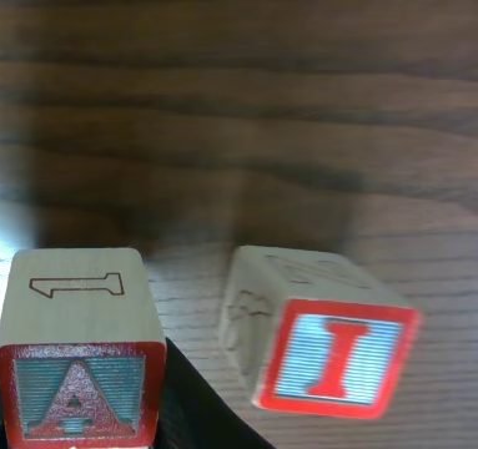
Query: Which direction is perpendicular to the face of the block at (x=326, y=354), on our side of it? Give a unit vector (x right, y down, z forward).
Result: x=0.32, y=0.29, z=-0.90
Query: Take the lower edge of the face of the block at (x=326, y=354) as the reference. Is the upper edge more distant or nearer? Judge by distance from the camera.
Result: nearer
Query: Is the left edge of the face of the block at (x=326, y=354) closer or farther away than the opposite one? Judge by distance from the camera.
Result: closer
